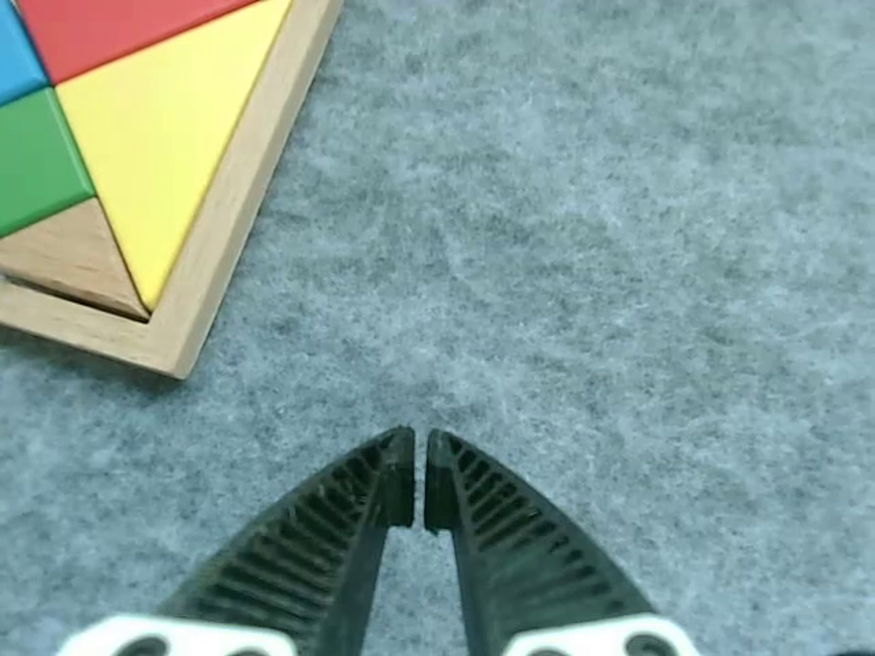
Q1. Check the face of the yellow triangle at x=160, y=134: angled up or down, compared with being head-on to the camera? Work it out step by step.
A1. Normal (right, down, forward): [0.00, -0.27, -0.96]
Result: Up

